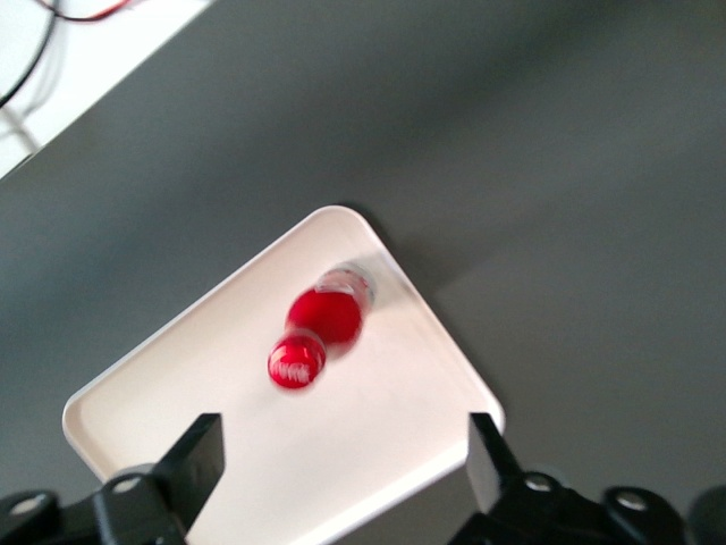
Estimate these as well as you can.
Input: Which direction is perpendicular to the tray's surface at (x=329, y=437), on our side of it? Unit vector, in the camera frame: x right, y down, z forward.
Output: (-0.08, 0.16, -0.98)
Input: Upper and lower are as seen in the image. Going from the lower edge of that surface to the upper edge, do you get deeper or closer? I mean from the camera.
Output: closer
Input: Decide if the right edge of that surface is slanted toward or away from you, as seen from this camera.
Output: toward me
